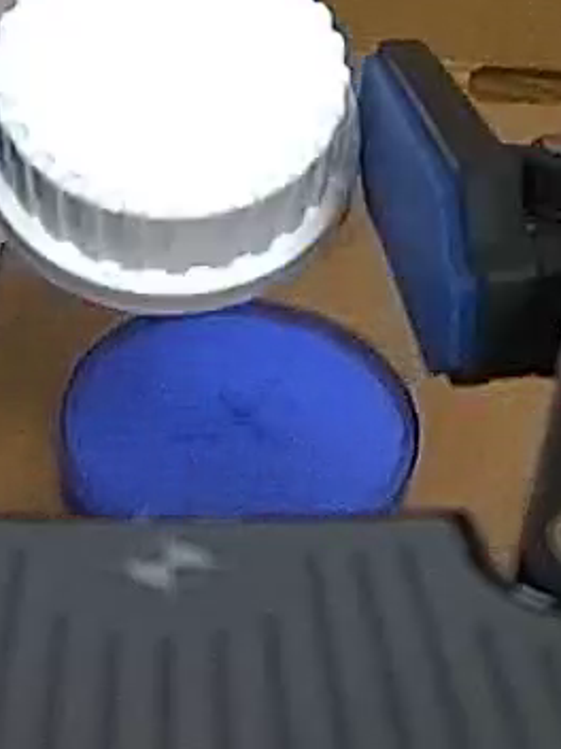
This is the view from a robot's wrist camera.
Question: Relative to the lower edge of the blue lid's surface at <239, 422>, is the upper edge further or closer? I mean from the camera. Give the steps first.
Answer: Normal (right, down, forward): x=0.09, y=-0.63, z=-0.77
Result: further

